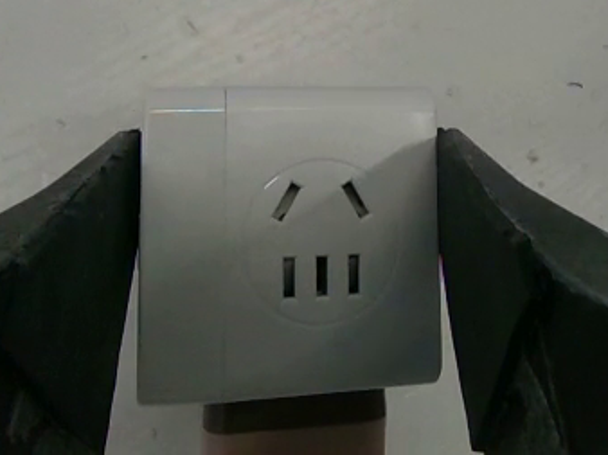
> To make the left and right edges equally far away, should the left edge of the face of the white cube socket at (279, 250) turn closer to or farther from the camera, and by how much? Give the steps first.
Normal (right, down, forward): x=0.16, y=0.16, z=-0.97
Result: Turn it farther from the camera by 8°.
